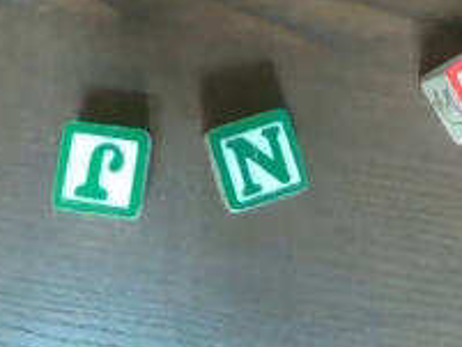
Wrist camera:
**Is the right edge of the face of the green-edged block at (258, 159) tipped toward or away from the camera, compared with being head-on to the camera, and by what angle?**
6° away from the camera

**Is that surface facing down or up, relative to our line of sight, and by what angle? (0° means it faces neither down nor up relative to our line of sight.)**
0°

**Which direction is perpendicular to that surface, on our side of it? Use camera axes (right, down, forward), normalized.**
(0.07, 0.01, -1.00)

